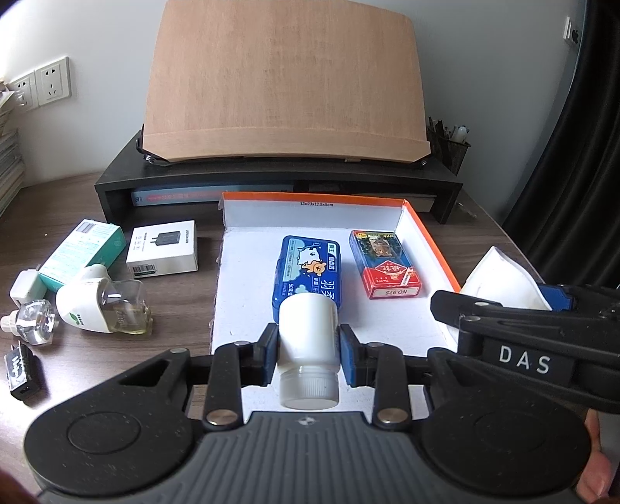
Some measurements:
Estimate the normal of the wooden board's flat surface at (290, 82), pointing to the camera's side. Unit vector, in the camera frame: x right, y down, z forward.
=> (0.22, 0.15, -0.96)
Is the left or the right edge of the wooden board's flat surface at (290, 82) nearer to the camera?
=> the left edge
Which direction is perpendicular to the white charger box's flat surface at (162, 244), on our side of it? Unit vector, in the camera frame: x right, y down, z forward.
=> (0.14, -0.71, -0.69)
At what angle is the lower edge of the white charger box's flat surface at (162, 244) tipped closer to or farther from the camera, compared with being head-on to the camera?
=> 49° closer to the camera
